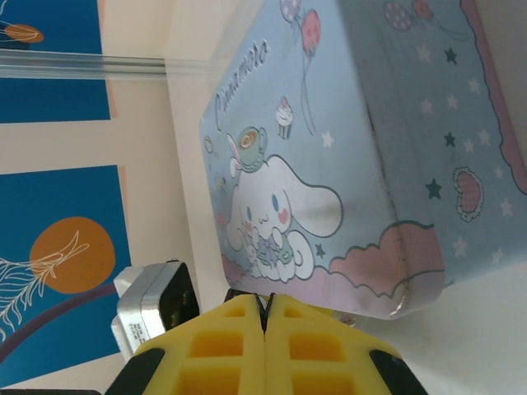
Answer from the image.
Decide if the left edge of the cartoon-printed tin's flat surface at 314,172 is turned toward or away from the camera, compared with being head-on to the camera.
away
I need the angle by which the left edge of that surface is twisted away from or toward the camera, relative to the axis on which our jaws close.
away by 64 degrees
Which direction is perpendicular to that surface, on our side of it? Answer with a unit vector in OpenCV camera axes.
x=-0.90, y=0.13, z=-0.42
